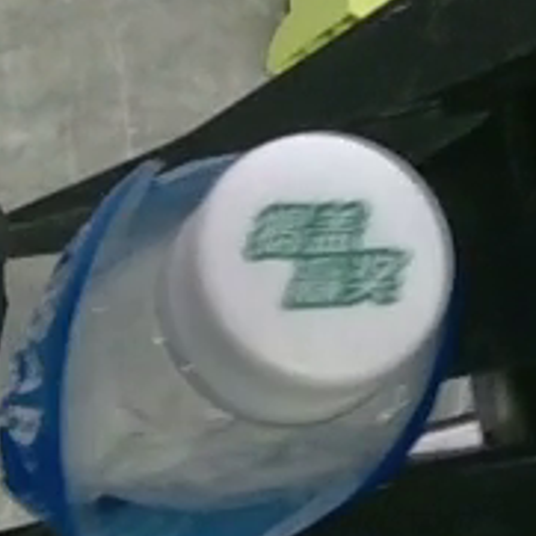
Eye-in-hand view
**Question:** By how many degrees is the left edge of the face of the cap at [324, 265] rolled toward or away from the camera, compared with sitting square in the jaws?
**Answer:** 14 degrees toward.

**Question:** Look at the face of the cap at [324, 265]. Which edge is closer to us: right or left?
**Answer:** Left.

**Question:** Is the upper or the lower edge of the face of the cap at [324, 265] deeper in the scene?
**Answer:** Upper.

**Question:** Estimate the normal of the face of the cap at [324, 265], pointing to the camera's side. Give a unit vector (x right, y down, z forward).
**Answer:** x=0.19, y=-0.23, z=-0.96

